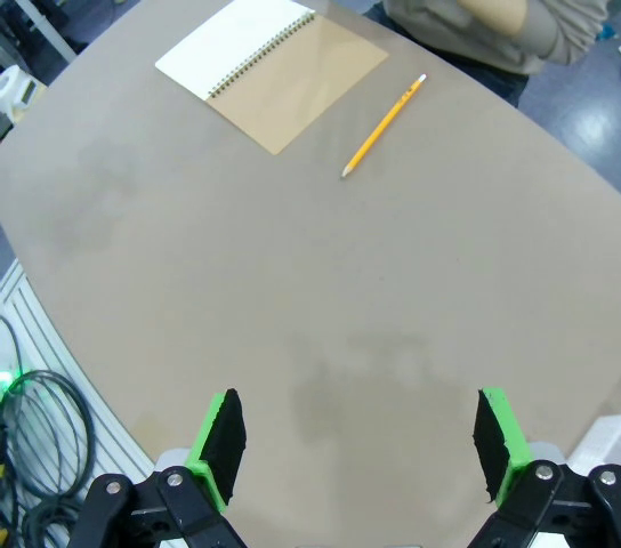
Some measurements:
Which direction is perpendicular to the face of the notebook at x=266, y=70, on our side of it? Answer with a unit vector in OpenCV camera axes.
(-0.16, -0.22, -0.96)
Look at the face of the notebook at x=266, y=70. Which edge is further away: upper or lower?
Upper.
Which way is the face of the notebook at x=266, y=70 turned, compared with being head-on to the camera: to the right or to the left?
Left.
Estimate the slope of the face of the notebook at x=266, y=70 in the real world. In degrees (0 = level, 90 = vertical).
1°.
